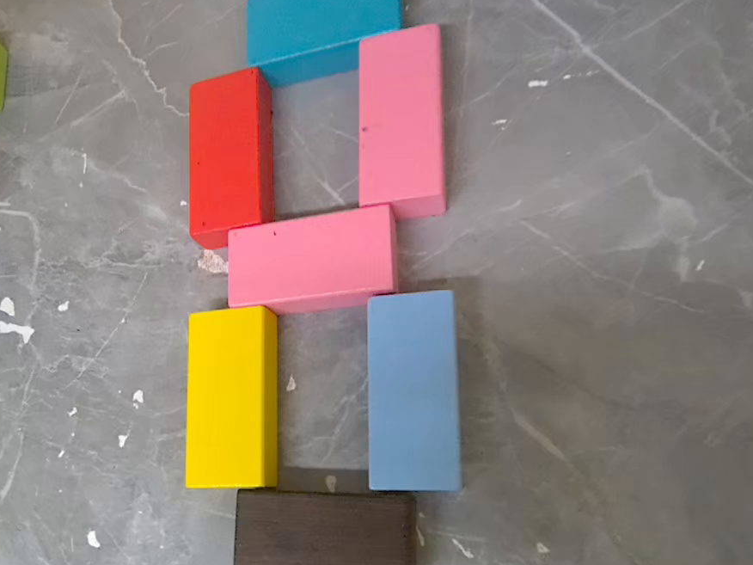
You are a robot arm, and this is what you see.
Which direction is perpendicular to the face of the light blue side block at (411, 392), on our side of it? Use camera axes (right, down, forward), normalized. [-0.16, -0.31, -0.94]
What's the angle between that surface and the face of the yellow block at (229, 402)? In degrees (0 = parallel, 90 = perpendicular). 1 deg
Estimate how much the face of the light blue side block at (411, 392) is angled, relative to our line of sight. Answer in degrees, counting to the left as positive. 6
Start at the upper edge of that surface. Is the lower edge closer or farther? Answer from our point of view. closer
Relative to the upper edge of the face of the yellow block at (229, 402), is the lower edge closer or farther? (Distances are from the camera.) closer
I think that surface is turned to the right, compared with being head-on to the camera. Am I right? nope
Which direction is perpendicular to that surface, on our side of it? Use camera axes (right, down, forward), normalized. [-0.15, -0.31, -0.94]
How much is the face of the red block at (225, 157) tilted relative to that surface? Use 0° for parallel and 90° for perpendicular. 1 deg
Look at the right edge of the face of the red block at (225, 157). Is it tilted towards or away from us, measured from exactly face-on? towards
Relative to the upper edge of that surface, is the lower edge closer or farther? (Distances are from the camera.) closer
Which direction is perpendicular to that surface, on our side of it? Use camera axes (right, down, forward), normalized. [-0.17, -0.30, -0.94]
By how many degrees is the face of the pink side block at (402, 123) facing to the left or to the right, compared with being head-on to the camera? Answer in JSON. {"direction": "left", "degrees": 9}
